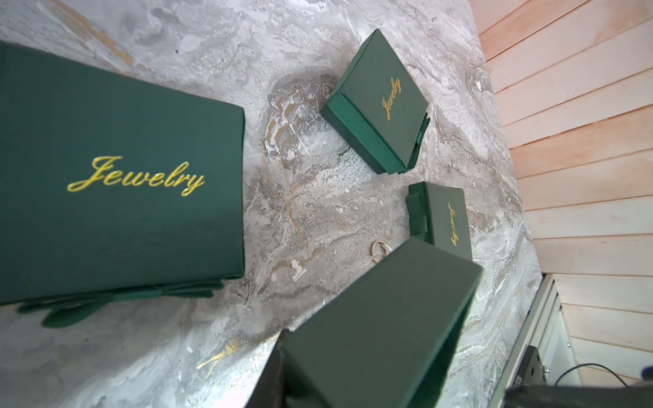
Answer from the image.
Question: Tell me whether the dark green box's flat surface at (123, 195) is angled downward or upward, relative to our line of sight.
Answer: Up

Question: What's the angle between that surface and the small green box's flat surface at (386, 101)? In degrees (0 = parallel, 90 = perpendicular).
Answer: 1 degree

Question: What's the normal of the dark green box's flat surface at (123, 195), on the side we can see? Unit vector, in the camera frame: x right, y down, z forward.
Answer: [0.58, -0.16, -0.80]

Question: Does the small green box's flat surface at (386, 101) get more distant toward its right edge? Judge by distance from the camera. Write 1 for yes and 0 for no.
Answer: 1

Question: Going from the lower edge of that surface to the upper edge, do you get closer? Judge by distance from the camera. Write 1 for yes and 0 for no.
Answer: 0

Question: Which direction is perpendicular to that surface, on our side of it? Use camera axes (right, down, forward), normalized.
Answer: [0.57, -0.14, -0.81]

